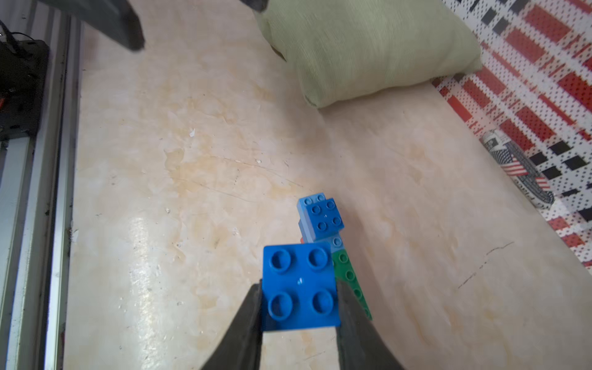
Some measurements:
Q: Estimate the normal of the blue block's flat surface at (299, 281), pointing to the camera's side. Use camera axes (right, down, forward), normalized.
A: (0.03, -0.55, -0.84)
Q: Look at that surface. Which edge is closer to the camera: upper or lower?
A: Lower.
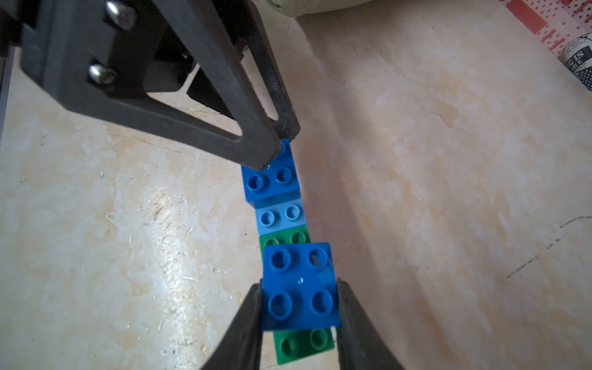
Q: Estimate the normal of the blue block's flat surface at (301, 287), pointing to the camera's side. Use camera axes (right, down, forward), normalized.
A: (0.03, -0.45, -0.89)
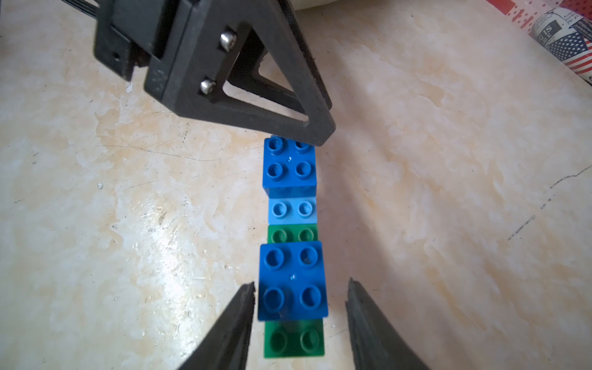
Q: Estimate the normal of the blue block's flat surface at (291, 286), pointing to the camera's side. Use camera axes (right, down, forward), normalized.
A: (-0.01, -0.36, -0.93)
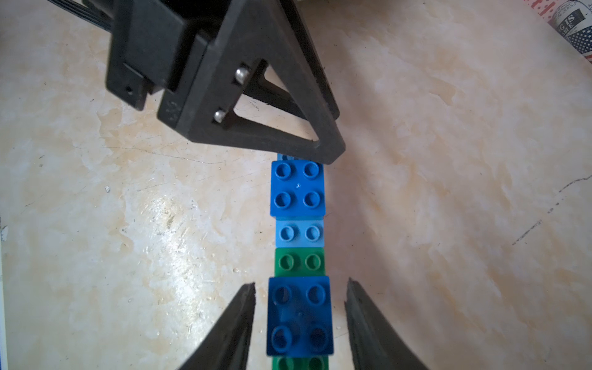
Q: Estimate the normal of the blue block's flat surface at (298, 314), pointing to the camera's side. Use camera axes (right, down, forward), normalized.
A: (-0.03, -0.12, -0.99)
